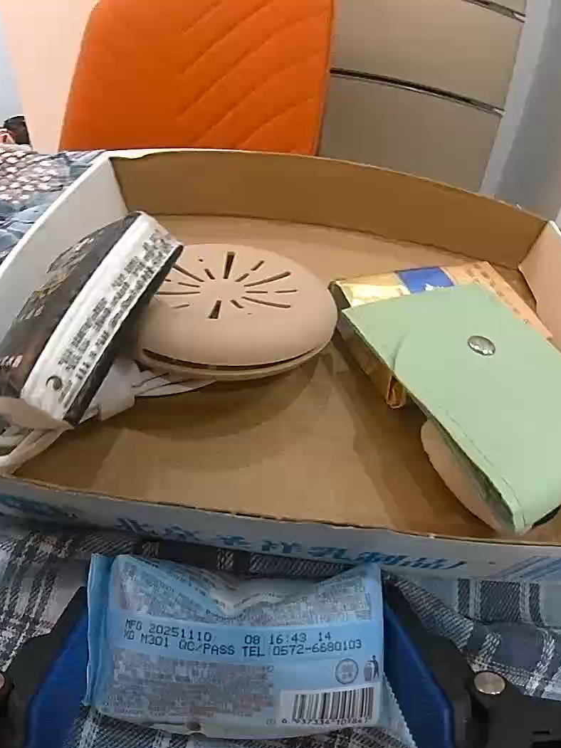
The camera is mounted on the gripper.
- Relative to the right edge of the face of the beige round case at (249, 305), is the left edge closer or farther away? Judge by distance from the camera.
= closer
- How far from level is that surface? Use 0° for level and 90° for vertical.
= 10°
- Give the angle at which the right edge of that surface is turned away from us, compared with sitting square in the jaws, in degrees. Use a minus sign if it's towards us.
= 4
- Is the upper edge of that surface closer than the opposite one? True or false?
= false
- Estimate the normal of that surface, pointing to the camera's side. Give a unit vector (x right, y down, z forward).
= x=0.14, y=-0.75, z=-0.64
